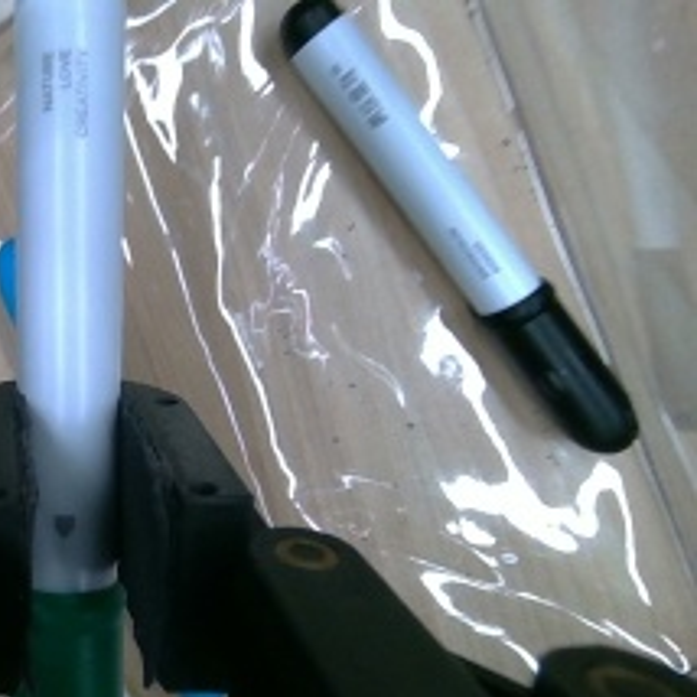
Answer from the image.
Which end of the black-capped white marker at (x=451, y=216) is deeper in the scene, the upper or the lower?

lower

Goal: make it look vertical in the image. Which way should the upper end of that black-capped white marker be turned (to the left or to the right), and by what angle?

turn it right by 37 degrees

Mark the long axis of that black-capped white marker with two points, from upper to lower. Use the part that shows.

(x=292, y=6) and (x=626, y=448)

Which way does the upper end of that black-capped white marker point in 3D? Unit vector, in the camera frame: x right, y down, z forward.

(-0.55, -0.80, -0.24)

